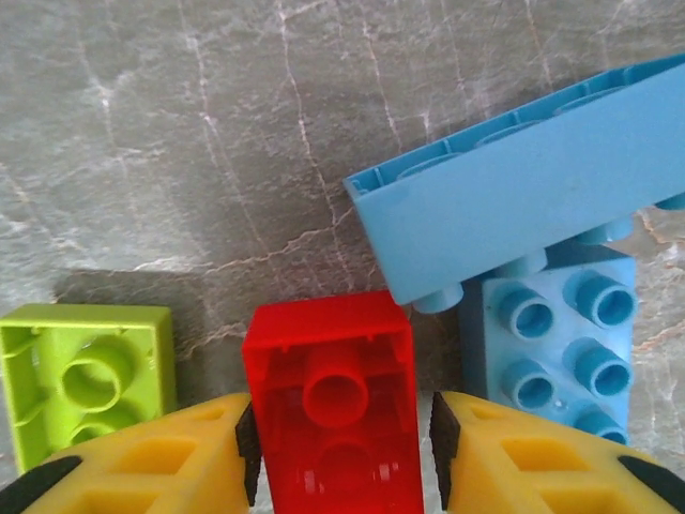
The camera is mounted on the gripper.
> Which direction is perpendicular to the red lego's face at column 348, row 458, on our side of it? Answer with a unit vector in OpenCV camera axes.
(0.00, 0.07, -1.00)
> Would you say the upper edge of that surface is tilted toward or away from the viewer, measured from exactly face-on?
toward the viewer
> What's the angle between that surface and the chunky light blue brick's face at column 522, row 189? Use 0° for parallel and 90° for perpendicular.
13 degrees
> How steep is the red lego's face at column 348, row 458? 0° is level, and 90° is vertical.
12 degrees
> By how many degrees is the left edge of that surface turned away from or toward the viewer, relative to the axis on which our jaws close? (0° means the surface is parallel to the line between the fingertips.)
0 degrees
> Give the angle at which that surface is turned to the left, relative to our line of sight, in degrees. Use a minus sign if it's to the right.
-1
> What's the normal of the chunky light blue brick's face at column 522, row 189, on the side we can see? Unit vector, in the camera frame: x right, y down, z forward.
(0.06, 0.29, -0.96)
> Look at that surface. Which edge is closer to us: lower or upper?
the upper edge
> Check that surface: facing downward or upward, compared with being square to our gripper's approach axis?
upward
